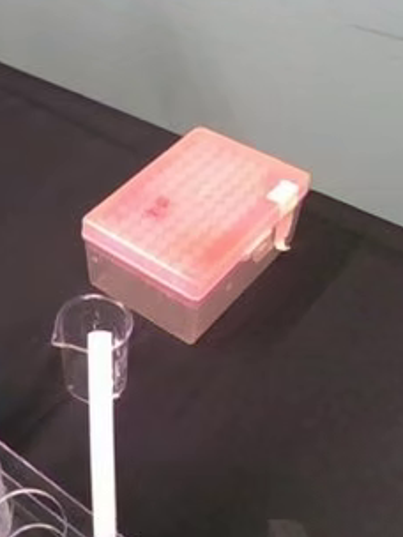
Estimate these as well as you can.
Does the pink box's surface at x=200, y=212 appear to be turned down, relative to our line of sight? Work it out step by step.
Normal (right, down, forward): x=0.07, y=-0.67, z=-0.74
Result: no
